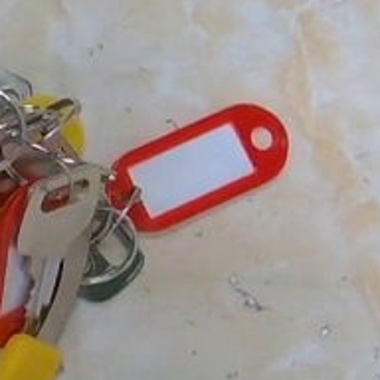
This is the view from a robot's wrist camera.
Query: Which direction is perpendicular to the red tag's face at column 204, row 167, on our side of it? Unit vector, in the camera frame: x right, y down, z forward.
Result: [0.37, -0.11, -0.92]
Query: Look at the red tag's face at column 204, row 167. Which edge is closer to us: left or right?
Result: the left edge
